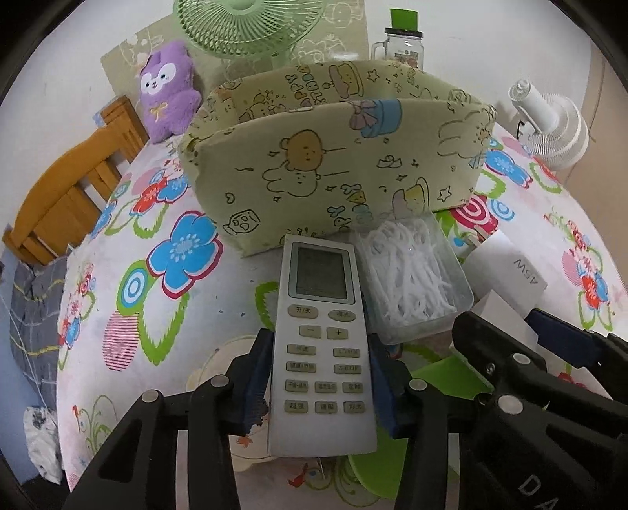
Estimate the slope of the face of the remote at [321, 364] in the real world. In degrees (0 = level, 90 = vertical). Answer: 19 deg
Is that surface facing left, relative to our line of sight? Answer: no
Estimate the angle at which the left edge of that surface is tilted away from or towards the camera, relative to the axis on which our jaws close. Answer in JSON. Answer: {"direction": "towards", "degrees": 9}
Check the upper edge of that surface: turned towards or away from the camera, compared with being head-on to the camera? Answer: away
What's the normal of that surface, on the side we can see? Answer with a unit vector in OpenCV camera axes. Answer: [0.16, -0.69, -0.71]
